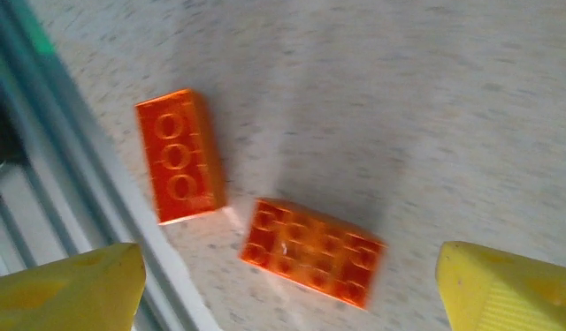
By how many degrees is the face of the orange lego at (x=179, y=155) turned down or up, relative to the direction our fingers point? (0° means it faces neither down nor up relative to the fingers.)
Up by 32°.
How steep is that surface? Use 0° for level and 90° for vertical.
3°.
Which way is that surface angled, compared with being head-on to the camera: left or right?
Left.
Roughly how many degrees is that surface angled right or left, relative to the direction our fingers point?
Left by 11°.
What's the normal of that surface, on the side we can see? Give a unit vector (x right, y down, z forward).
x=-0.18, y=0.00, z=-0.98
